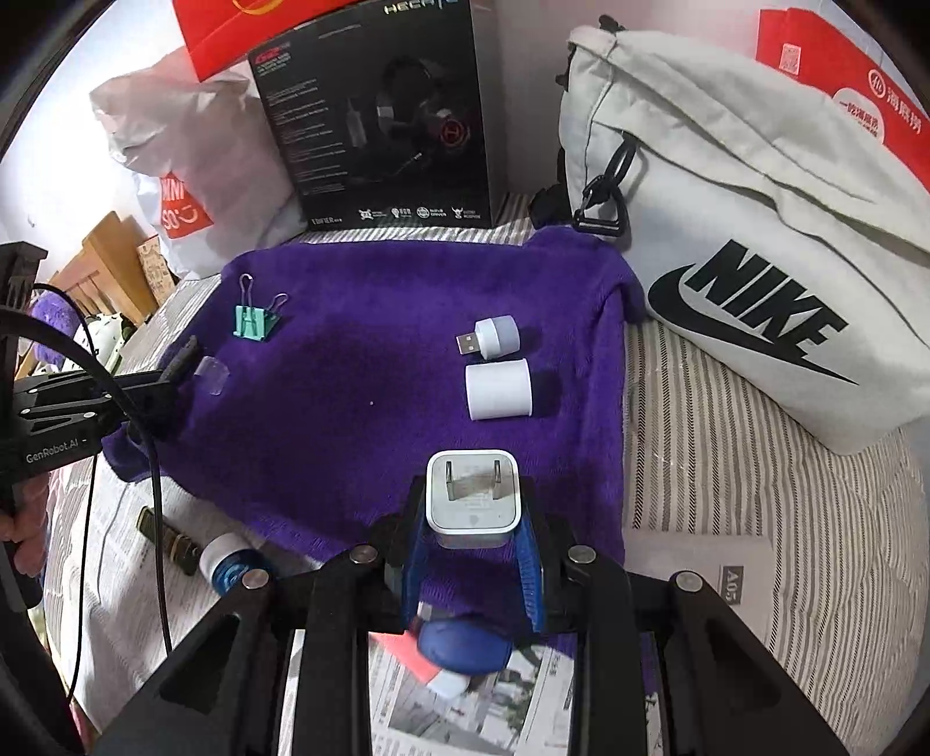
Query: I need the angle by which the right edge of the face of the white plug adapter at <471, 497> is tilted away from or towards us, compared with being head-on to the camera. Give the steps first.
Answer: Normal (right, down, forward): (-0.07, -0.61, -0.79)
Result: Towards by 3°
